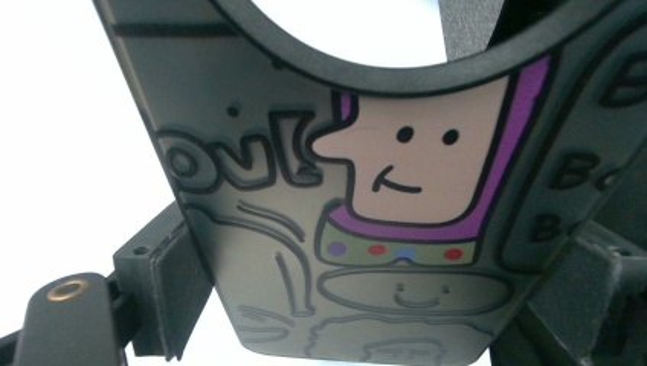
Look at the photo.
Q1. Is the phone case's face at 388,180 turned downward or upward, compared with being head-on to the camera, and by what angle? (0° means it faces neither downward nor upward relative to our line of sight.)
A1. 40° downward

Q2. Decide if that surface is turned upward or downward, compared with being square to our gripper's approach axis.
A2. downward

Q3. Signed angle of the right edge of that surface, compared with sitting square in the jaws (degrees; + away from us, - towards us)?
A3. -4

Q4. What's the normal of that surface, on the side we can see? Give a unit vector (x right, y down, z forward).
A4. (-0.07, 0.64, -0.76)

